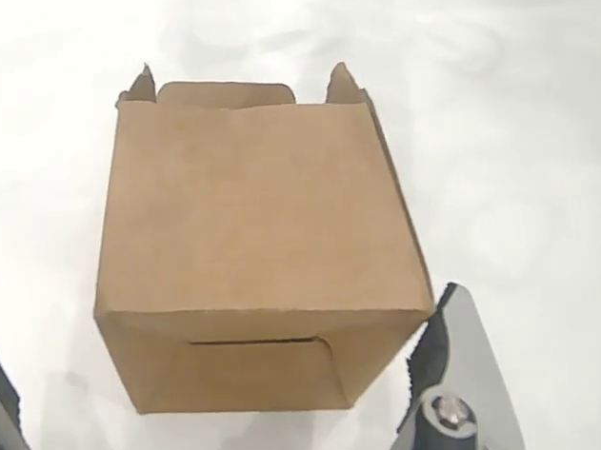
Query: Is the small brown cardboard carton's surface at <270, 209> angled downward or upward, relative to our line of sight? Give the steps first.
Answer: Normal (right, down, forward): [0.17, -0.61, -0.77]
Result: up
